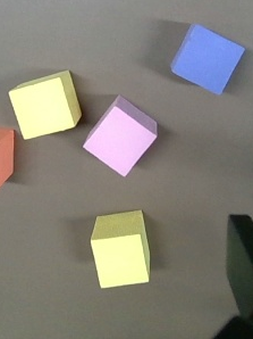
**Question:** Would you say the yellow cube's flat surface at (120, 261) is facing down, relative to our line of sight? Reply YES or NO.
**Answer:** YES

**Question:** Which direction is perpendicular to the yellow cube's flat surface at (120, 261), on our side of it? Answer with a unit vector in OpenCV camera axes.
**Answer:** [-0.06, 0.35, -0.94]

